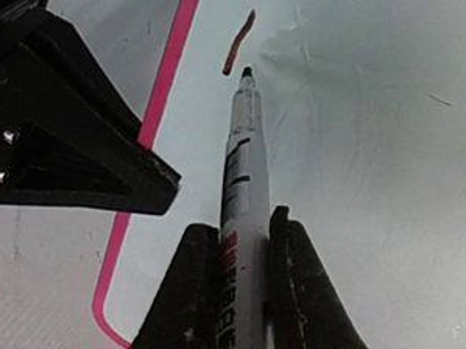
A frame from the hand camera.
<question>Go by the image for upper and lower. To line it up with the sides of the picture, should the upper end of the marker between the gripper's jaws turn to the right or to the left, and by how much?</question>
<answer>0 degrees</answer>
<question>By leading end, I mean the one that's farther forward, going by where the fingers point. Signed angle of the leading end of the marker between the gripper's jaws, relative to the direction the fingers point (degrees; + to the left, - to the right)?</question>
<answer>-1</answer>
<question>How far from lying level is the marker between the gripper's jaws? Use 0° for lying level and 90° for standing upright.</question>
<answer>38 degrees</answer>
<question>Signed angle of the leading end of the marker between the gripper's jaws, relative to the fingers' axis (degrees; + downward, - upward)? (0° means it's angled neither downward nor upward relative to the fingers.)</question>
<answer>13</answer>
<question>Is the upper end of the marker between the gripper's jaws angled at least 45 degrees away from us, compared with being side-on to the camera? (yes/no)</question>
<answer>Yes</answer>
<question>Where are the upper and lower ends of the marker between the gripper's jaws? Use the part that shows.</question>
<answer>x=246, y=67 and x=245, y=348</answer>
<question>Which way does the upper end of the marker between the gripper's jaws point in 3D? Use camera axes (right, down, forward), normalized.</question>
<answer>x=0.02, y=-0.57, z=0.82</answer>
